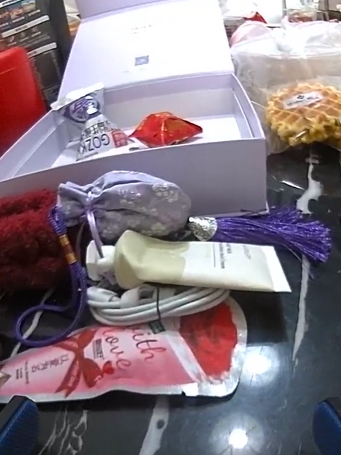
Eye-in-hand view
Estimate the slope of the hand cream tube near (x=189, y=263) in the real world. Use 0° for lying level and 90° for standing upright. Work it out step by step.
Ends: left (x=86, y=256); right (x=291, y=273)
Axis, right to left (right, down, forward): (-1.00, -0.08, 0.04)
Up: (-0.17, -0.79, -0.59)
Result: 12°

